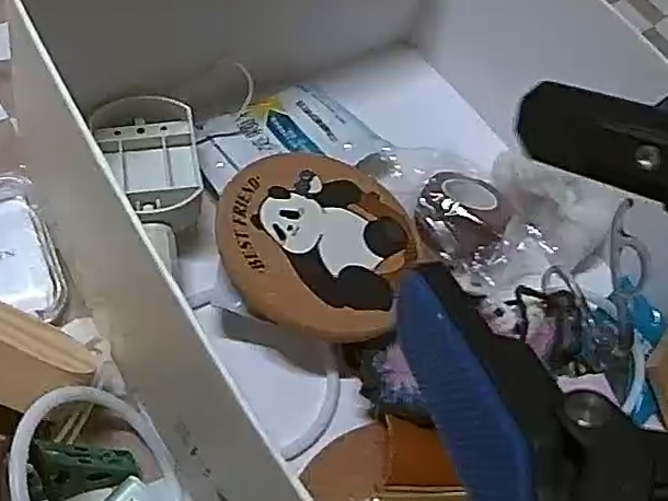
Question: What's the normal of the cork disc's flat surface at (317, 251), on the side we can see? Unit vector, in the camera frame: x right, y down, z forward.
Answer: x=0.38, y=-0.56, z=-0.74

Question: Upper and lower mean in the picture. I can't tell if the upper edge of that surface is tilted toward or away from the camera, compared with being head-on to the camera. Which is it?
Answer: Away.

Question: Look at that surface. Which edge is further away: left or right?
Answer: Right.

